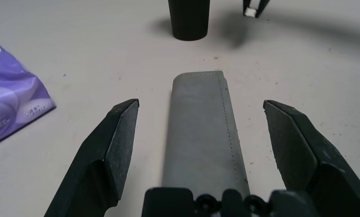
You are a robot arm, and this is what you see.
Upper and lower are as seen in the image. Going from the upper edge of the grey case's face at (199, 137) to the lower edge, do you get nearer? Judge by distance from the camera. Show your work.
Normal (right, down, forward): [-0.08, -0.70, -0.71]
Result: yes
